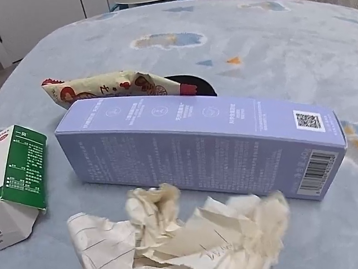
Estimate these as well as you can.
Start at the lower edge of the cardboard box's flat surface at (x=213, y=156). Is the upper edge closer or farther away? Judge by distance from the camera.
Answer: closer
